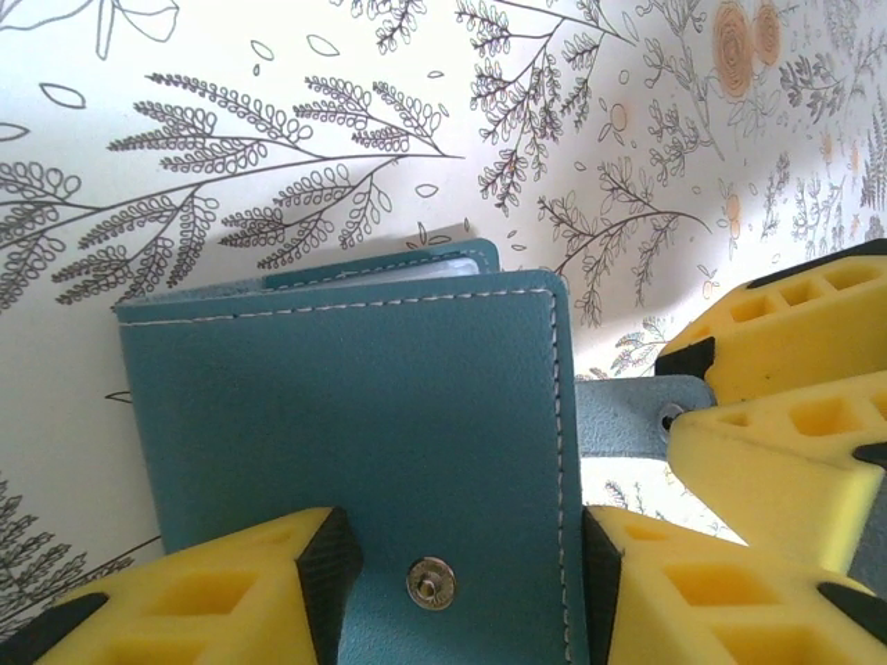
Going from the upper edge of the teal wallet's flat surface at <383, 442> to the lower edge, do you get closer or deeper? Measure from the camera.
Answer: Deeper
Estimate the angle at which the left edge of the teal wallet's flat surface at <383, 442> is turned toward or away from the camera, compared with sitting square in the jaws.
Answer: Away by 6 degrees
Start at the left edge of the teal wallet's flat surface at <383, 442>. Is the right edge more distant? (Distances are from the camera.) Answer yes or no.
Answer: No
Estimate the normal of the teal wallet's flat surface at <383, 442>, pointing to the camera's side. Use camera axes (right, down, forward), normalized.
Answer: [-0.12, 0.17, -0.98]
